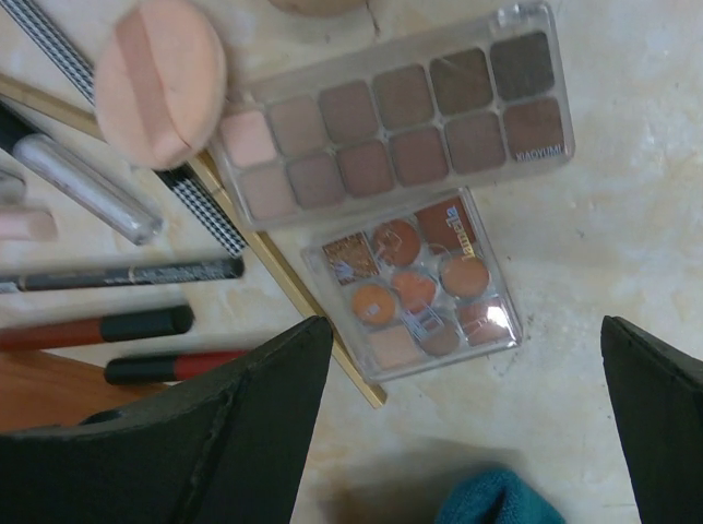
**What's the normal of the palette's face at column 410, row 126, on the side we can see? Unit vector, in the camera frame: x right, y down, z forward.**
(-0.39, 0.31, -0.87)

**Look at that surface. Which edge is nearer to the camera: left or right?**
The right edge.

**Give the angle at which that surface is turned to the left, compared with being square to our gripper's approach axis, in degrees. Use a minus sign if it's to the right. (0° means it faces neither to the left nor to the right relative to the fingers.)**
12

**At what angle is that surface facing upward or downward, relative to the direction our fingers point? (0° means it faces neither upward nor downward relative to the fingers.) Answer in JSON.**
{"direction": "up", "degrees": 31}

